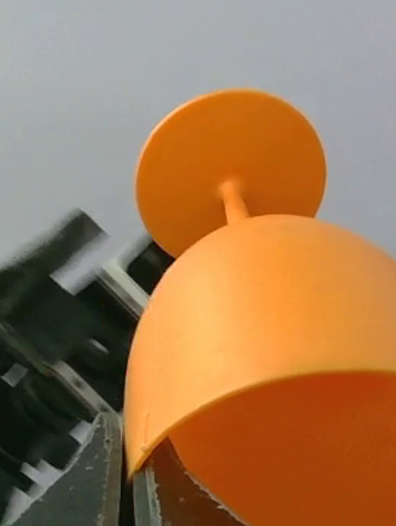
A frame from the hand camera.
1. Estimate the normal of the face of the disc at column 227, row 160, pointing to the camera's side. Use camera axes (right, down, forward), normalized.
(-0.10, 0.22, -0.97)
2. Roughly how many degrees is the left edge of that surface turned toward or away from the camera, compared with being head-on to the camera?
3° away from the camera.
